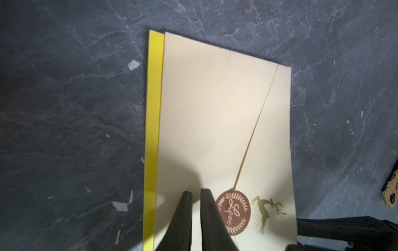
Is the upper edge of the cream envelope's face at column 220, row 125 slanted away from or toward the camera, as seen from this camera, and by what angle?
6 degrees toward the camera.
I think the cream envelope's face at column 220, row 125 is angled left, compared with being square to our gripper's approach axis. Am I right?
No.
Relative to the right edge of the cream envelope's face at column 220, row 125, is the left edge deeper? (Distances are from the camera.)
No.
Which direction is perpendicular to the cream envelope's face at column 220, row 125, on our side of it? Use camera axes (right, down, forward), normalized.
x=0.43, y=0.08, z=-0.90
